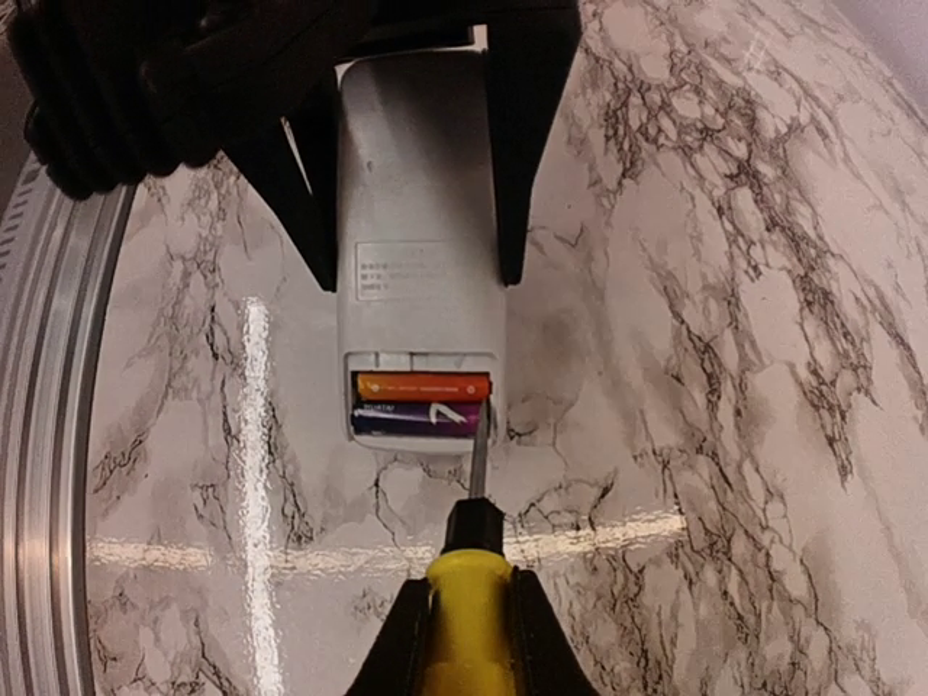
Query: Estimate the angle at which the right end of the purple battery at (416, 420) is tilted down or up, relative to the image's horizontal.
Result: Down by 2°.
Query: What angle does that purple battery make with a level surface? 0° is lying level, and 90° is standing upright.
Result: 4°.
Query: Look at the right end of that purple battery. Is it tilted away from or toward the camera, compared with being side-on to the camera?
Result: Toward.
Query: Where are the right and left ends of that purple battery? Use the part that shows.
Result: (480, 422) and (351, 417)
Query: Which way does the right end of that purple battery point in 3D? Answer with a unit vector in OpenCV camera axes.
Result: x=1.00, y=0.02, z=-0.07
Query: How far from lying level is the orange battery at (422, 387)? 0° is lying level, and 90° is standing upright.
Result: 6°.
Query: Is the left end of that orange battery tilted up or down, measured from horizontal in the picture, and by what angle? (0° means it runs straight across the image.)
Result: 0°.
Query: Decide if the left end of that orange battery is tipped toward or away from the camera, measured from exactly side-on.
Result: Away.
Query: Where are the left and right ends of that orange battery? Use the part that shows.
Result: (355, 387) and (489, 386)
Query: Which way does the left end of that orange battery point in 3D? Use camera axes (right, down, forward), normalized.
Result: x=-1.00, y=0.01, z=0.09
